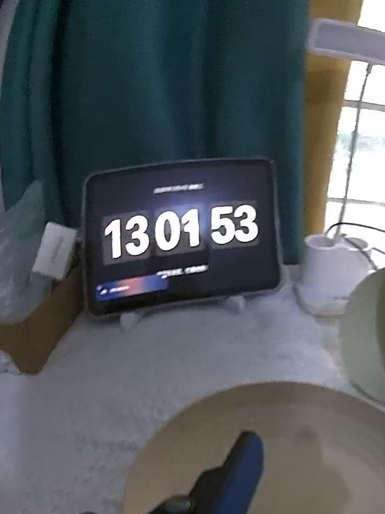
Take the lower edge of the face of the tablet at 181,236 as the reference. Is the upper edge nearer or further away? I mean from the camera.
further away
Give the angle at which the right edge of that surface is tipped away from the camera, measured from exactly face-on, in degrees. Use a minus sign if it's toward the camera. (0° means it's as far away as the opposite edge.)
0
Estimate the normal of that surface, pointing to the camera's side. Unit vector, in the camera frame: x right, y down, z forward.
(0.03, -0.14, -0.99)
